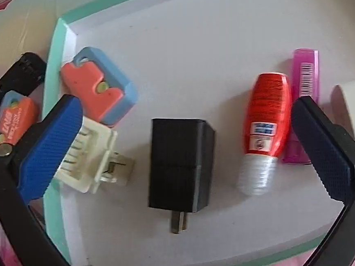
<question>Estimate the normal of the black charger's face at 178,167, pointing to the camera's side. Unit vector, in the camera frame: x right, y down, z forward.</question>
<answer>(-0.26, -0.08, -0.96)</answer>
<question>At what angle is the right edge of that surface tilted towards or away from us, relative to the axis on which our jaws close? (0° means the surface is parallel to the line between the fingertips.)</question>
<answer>Towards us by 14 deg</answer>
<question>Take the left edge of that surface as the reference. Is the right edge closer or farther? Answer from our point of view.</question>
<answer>Closer</answer>
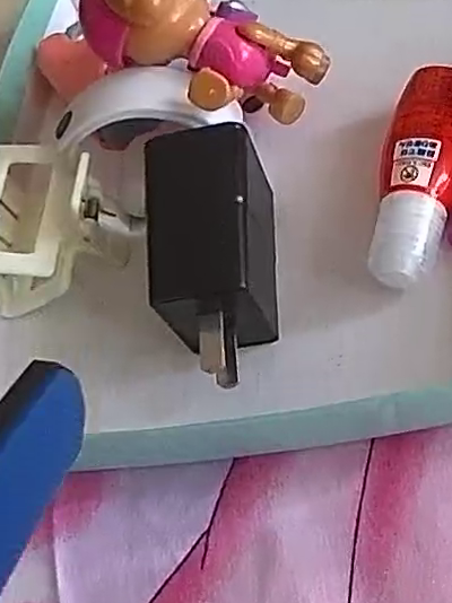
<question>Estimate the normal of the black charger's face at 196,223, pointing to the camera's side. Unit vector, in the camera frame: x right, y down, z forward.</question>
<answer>(-0.29, -0.34, -0.90)</answer>
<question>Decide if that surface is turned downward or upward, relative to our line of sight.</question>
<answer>Upward</answer>
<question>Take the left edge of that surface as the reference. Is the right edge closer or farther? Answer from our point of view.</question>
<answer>Closer</answer>
